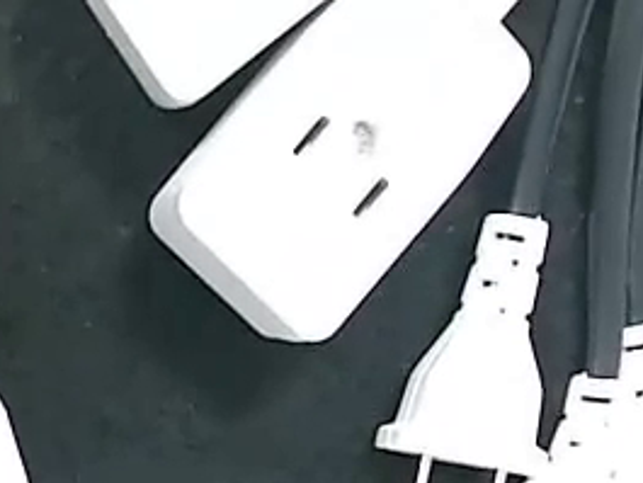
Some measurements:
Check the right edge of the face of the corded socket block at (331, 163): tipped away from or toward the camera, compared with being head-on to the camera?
away from the camera
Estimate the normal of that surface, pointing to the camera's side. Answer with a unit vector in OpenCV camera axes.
[0.36, -0.03, -0.93]
